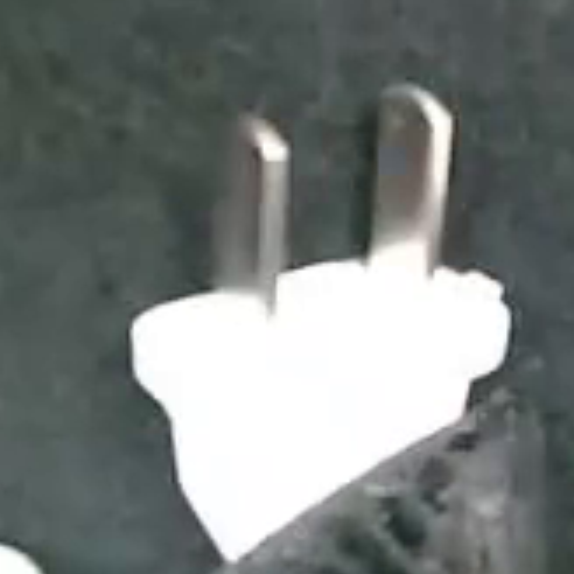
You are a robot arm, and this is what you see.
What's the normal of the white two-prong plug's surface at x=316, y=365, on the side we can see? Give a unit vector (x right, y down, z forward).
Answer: [0.00, 0.35, -0.94]
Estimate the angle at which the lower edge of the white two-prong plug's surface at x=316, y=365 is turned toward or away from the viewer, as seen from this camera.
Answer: away from the viewer by 23 degrees
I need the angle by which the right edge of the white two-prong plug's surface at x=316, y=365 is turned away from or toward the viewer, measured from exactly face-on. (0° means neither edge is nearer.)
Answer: away from the viewer by 1 degree
